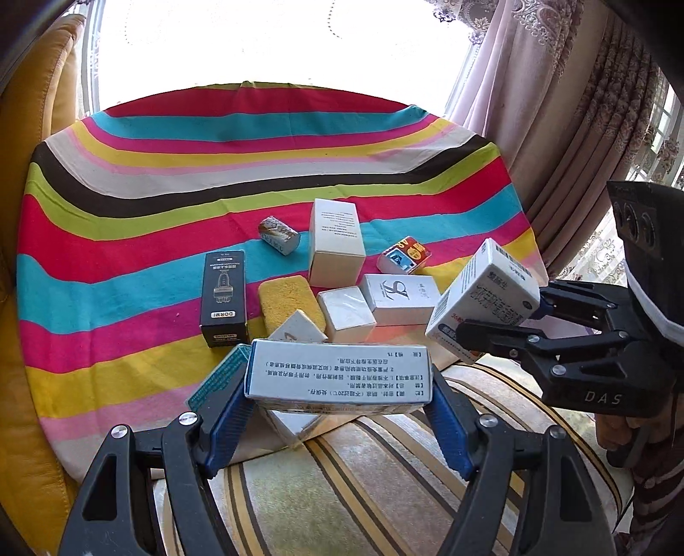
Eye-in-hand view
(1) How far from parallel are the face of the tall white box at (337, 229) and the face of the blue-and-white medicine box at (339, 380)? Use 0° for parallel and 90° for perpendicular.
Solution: 13 deg
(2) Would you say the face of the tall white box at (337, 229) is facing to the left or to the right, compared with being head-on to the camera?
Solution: Right
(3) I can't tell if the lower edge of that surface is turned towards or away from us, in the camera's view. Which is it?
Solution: Towards
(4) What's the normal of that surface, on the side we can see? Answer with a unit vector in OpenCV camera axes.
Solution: [0.21, -0.65, -0.73]
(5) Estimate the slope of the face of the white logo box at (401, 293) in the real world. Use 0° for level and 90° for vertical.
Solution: 2 deg
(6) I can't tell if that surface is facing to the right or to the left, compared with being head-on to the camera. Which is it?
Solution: Right
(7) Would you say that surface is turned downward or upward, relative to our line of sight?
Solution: Up
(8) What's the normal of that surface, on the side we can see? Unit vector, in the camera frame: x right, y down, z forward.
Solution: [0.24, -0.63, -0.74]
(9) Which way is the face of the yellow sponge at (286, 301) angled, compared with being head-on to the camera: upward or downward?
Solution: Up
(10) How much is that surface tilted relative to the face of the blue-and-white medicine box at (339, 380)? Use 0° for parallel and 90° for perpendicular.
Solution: 11 deg
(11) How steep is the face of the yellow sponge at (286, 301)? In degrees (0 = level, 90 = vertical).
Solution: 3 deg
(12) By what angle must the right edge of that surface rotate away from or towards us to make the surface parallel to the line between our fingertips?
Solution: Turn it 9 deg towards us
